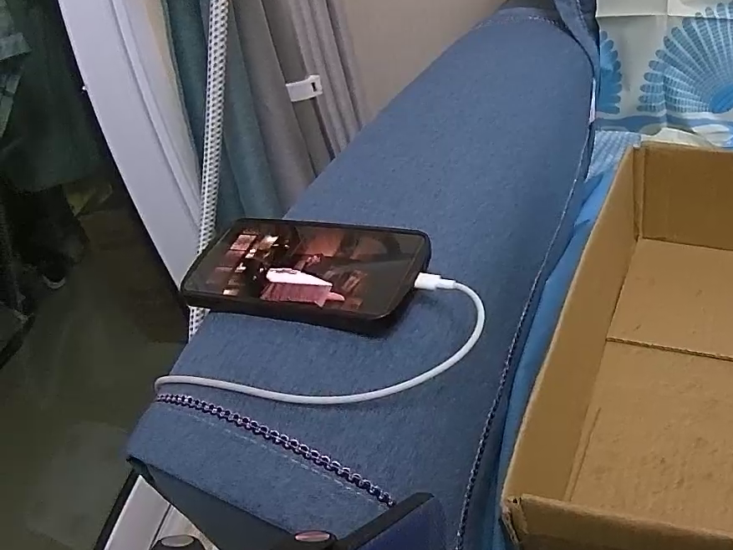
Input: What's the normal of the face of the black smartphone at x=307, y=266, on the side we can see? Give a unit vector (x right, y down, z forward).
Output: x=-0.22, y=-0.75, z=-0.63
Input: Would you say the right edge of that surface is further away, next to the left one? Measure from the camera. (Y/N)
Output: N
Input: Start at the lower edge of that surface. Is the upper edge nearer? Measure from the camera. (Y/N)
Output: N
